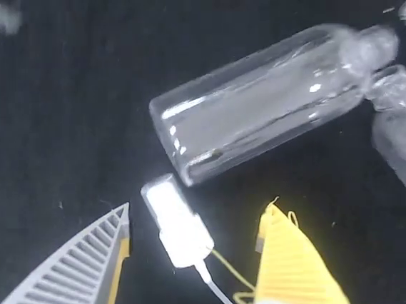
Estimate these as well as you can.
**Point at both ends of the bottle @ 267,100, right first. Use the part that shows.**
396,37 and 165,150

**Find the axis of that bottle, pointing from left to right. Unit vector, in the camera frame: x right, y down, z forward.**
(0.88, -0.44, 0.21)

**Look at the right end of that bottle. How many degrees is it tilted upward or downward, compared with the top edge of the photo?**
26 degrees upward

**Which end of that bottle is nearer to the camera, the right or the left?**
the left end

